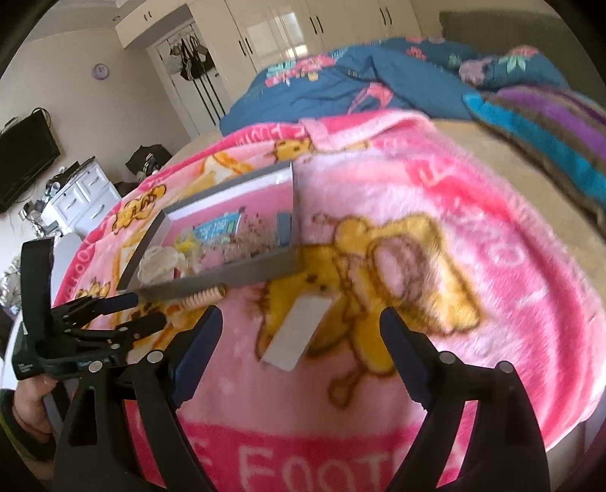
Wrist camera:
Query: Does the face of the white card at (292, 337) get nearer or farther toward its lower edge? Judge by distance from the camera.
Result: nearer
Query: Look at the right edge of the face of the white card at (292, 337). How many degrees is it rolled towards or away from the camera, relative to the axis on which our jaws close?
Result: towards by 35 degrees
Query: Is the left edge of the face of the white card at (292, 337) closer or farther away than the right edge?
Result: farther away
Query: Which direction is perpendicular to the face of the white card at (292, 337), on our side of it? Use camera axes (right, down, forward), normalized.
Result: (-0.56, -0.69, -0.46)
